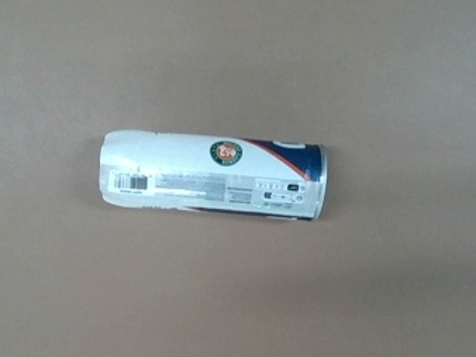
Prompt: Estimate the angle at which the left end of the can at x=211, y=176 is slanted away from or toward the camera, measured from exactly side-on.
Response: 0 deg

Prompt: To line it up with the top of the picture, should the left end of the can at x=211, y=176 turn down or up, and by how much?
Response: turn it down by 7 deg

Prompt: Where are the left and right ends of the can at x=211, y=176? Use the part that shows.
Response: x=99, y=162 and x=325, y=190

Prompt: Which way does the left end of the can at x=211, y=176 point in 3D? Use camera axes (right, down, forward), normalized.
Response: (-0.99, -0.13, -0.05)

